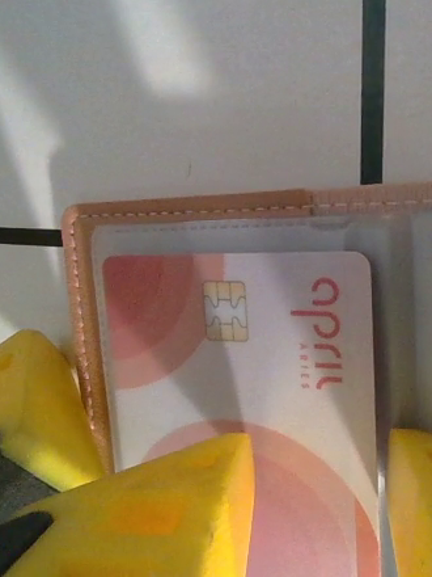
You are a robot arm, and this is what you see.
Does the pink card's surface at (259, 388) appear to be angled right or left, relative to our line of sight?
Left.
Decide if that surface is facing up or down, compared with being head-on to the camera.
Down.
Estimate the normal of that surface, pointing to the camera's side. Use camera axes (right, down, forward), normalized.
(-0.48, 0.17, -0.86)
